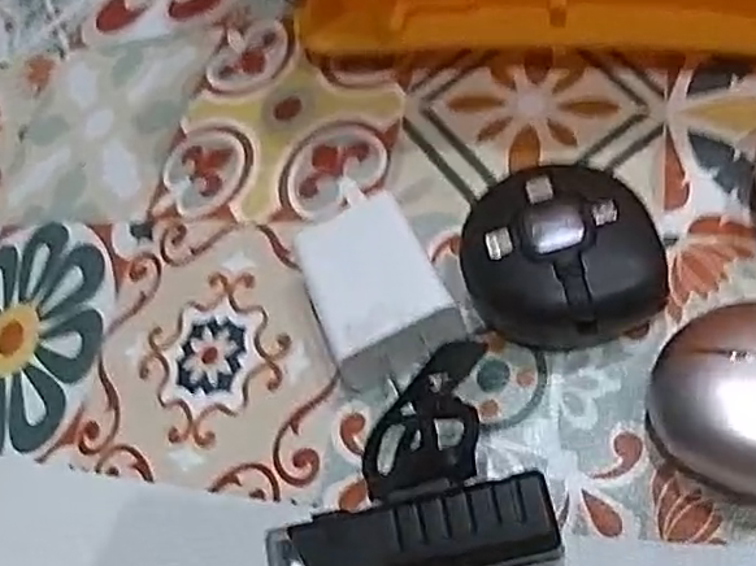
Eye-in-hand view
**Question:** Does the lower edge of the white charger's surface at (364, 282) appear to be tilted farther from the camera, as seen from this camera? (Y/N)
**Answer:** N

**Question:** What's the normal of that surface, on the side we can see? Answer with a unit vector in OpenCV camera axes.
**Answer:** [-0.26, -0.50, -0.83]

